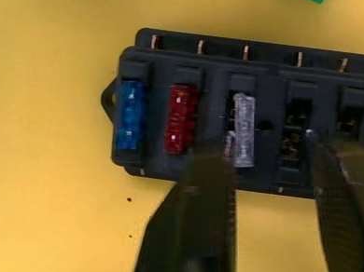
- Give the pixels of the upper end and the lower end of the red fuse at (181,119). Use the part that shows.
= (185,84) and (176,154)
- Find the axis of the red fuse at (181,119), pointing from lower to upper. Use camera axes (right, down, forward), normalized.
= x=0.12, y=-0.97, z=-0.22
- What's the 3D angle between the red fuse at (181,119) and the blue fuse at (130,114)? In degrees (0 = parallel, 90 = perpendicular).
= 12 degrees
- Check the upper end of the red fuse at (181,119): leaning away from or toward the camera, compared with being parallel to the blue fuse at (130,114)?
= Toward
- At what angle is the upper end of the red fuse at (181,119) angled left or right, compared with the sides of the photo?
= Right by 7 degrees
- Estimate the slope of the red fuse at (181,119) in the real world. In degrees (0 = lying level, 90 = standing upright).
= 3 degrees
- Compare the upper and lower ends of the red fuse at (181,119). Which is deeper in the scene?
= Lower
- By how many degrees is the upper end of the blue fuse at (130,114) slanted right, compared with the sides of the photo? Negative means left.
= 4
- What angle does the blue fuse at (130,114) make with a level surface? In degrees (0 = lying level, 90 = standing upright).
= 8 degrees
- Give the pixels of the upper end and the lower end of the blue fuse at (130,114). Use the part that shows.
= (133,80) and (128,149)
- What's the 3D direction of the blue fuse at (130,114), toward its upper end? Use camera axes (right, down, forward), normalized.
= x=0.05, y=-1.00, z=-0.02
